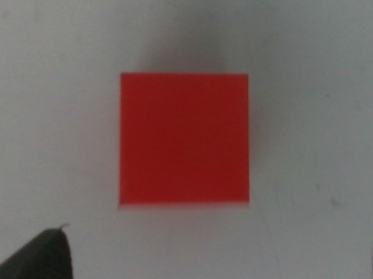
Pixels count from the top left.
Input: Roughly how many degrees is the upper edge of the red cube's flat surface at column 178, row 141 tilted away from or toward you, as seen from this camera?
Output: 2 degrees away from me.
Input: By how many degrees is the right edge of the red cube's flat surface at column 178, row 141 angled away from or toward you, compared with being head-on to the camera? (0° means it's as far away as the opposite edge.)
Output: 4 degrees away from me.
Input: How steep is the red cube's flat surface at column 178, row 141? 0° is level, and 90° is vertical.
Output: 1 degree.
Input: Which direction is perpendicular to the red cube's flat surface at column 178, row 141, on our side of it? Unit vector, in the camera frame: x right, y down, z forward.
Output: x=0.09, y=-0.03, z=-1.00
